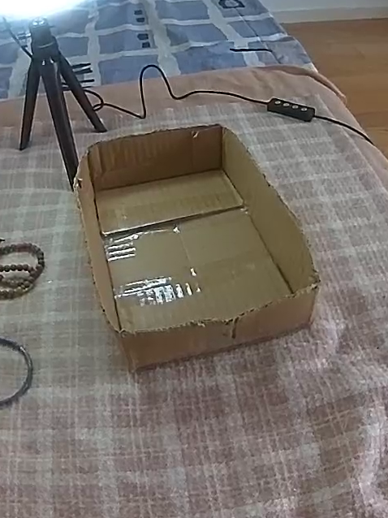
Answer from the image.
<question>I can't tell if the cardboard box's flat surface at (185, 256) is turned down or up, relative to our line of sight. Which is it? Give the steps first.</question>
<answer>Normal (right, down, forward): [-0.05, -0.69, -0.73]
Result: up</answer>
